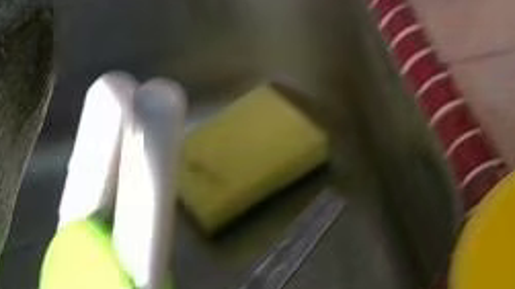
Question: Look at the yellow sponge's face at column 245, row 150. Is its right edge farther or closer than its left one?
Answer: Closer.

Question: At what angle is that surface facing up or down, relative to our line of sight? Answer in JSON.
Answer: {"direction": "up", "degrees": 40}

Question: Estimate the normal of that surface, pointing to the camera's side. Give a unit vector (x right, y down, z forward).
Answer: [-0.16, -0.63, -0.76]

